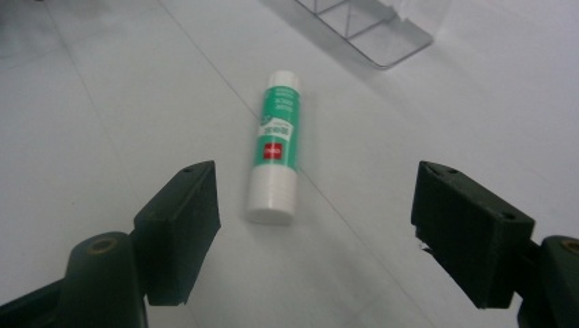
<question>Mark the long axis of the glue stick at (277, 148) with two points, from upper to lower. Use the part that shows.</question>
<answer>(284, 71) and (269, 223)</answer>
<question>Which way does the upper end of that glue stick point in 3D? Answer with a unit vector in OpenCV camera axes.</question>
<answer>x=0.07, y=-0.87, z=0.48</answer>
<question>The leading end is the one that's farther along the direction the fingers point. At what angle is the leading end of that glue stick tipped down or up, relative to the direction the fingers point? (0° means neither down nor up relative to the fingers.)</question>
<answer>43° up</answer>
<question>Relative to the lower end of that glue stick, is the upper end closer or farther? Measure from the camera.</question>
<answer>Farther</answer>
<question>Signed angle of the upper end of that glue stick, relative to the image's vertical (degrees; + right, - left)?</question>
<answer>6</answer>
